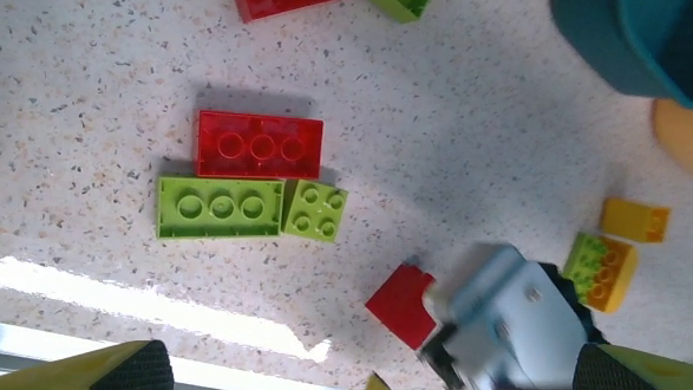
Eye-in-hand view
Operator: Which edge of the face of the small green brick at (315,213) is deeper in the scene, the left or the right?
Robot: Right
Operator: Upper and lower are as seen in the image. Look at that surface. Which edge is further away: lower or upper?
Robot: Lower
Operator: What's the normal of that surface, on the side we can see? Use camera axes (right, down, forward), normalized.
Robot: (0.44, 0.20, -0.88)
